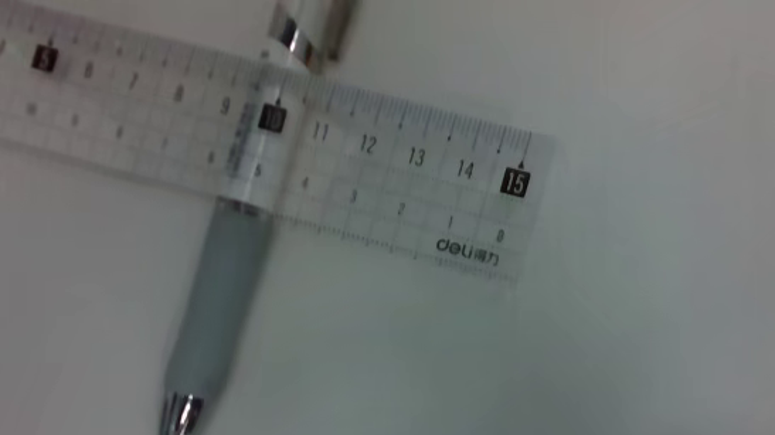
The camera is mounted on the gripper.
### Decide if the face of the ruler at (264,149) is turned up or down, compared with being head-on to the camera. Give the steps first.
Normal (right, down, forward): [-0.22, -0.18, -0.96]
Result: Up

